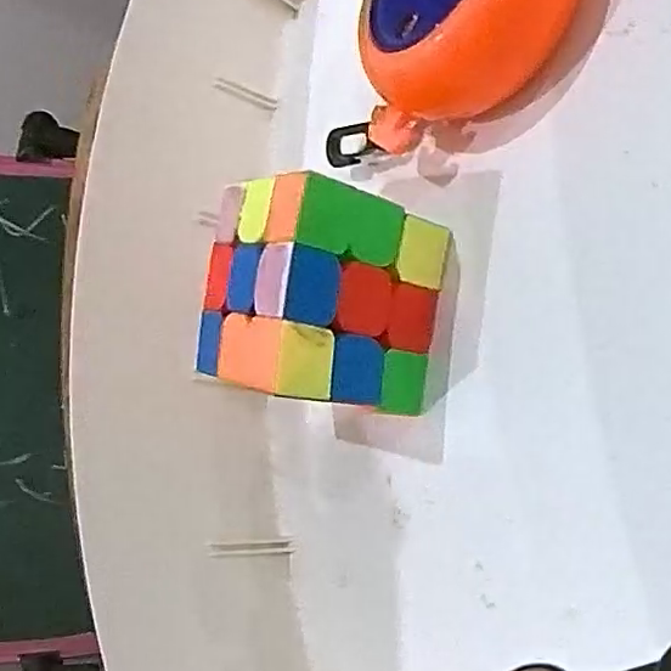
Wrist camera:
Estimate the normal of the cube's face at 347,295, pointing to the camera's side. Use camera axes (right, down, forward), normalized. [0.51, 0.09, -0.85]
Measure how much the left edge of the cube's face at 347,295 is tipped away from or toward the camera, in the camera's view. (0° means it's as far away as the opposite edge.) 32° toward
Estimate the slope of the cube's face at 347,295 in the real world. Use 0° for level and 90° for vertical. 86°
